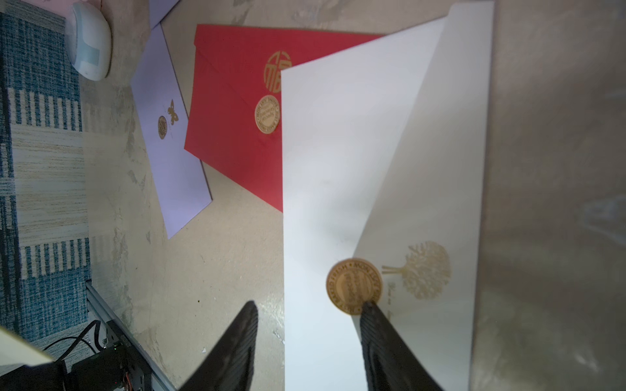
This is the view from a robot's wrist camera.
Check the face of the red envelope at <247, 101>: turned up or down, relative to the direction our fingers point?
up
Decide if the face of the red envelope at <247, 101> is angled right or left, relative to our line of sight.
left
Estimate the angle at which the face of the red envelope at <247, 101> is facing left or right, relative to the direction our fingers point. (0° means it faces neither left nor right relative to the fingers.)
37° left
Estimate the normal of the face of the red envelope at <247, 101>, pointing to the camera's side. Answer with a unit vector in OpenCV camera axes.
[-0.56, 0.06, -0.83]
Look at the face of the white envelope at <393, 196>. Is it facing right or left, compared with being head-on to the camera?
left
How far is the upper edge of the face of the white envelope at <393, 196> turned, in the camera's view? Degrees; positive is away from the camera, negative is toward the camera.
-4
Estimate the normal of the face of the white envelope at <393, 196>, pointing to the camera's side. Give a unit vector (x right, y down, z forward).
[-0.56, 0.06, -0.83]
